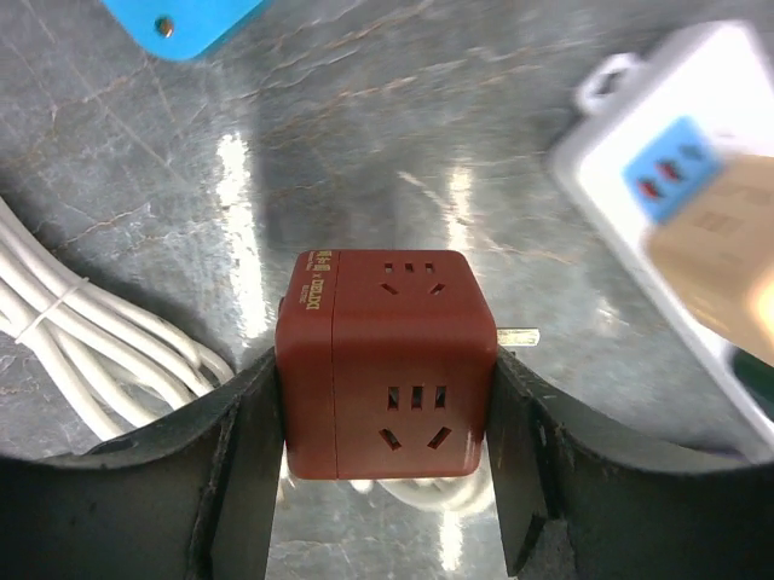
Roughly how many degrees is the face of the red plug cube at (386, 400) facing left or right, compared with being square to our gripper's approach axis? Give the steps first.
Normal (right, down, forward): x=0.04, y=0.40, z=-0.92
Fingers: x=0.01, y=-0.77, z=0.64
Result: 4 degrees right

